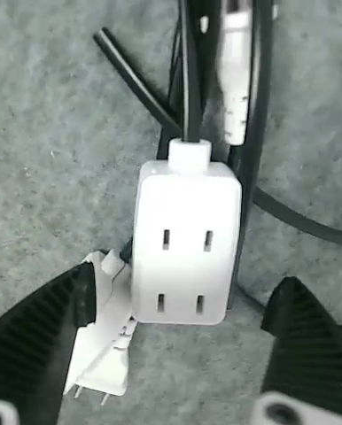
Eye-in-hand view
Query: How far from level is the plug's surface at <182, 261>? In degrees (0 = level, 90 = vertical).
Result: 4 degrees
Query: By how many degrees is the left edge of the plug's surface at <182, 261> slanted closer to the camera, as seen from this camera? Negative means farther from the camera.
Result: 9
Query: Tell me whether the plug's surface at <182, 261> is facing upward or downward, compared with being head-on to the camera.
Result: downward
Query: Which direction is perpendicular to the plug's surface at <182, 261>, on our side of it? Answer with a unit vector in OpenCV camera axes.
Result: (0.11, 0.34, -0.93)
